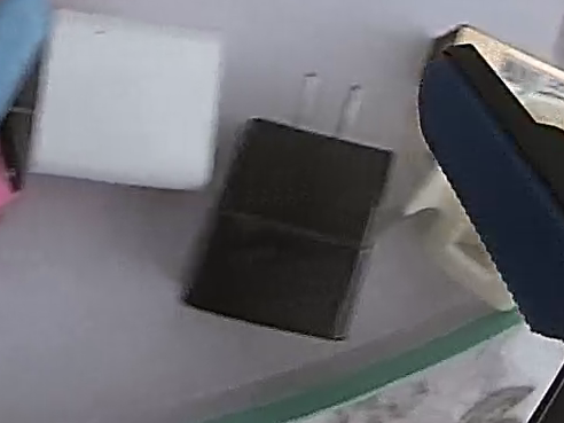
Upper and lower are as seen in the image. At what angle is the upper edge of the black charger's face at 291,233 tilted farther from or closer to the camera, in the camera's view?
Closer by 5 degrees.
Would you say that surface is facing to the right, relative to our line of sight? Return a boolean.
True
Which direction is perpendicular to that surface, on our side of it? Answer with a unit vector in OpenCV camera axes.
(0.17, 0.06, -0.98)
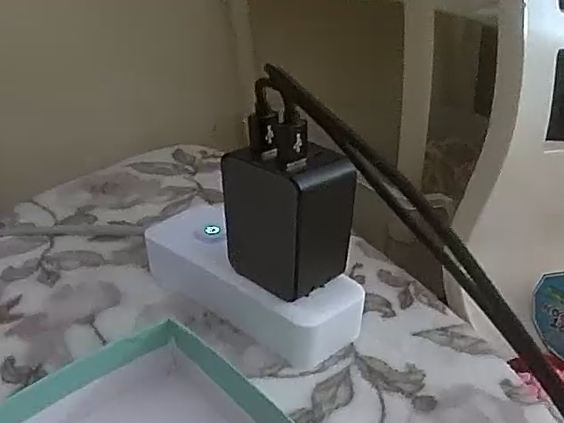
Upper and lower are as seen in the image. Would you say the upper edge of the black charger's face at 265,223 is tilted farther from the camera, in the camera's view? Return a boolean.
False
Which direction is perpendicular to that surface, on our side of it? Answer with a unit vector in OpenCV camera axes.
(-0.63, 0.37, -0.68)
